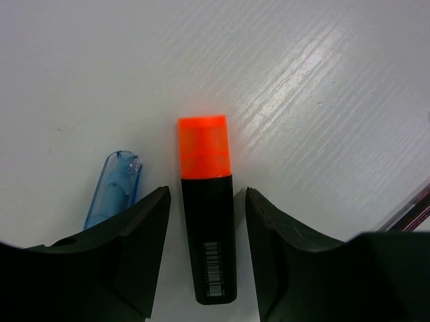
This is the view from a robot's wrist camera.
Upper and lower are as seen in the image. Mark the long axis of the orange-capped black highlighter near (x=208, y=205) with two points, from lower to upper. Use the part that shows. (x=219, y=303) and (x=198, y=116)
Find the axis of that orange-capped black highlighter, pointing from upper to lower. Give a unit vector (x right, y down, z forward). [0.10, 0.98, 0.16]
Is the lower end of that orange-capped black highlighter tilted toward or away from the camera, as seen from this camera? away from the camera
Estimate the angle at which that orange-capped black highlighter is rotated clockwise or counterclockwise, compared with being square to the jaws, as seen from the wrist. 7 degrees counterclockwise
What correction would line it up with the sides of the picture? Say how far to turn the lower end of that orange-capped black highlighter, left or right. turn it 6 degrees left
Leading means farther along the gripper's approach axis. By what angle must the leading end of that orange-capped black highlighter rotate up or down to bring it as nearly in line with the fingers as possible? turn it 50 degrees down
